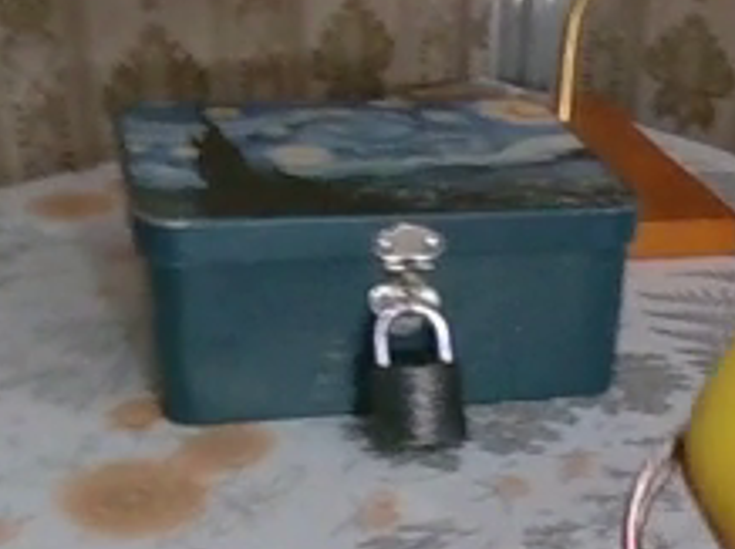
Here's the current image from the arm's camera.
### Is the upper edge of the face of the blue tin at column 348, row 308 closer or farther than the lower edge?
closer

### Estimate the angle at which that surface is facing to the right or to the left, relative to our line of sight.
to the right by 11 deg

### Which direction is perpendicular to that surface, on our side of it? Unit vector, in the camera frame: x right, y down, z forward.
[0.19, 0.41, -0.89]

